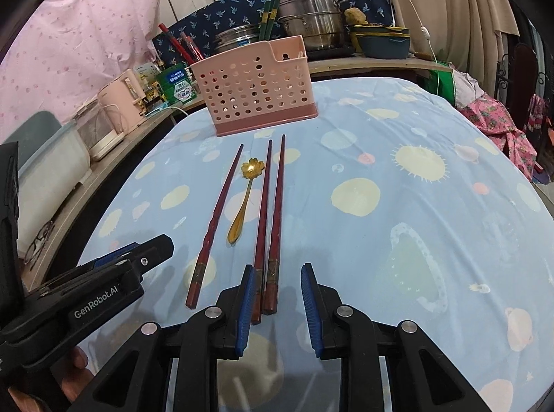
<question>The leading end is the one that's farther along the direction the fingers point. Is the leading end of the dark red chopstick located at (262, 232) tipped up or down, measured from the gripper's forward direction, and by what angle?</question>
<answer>32° up</answer>
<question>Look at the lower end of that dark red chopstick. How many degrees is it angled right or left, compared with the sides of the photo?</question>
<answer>4° left</answer>
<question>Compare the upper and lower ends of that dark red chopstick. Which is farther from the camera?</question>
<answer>upper</answer>
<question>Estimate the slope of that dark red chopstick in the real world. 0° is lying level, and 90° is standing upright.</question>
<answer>1°</answer>
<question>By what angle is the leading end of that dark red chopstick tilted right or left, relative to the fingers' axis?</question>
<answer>1° right</answer>
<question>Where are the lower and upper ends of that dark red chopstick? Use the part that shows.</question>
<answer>(256, 324) and (270, 139)</answer>
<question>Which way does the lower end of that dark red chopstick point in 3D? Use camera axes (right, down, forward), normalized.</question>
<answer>(-0.01, 0.69, -0.73)</answer>
